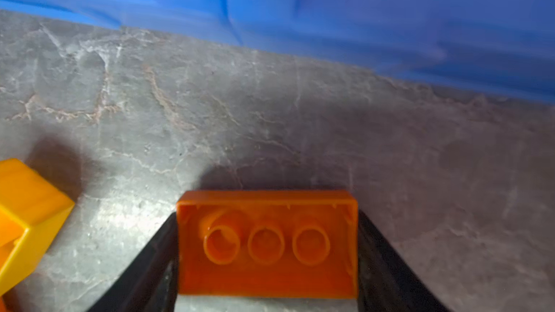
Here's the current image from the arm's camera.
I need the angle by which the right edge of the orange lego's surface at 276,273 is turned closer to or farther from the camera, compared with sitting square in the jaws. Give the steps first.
Normal (right, down, forward): (0.03, 0.18, -0.98)
Line between the fingertips: (1.00, -0.01, 0.07)
Result: closer by 3 deg

